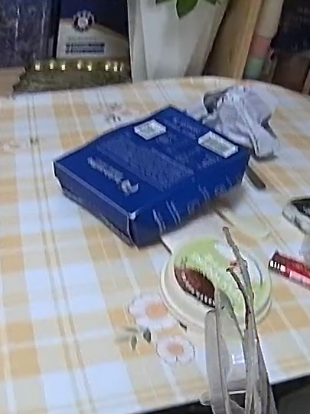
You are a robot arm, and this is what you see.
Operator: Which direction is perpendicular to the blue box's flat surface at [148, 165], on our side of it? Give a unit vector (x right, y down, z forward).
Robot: [0.03, -0.77, -0.63]
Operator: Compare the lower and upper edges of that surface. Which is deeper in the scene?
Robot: upper
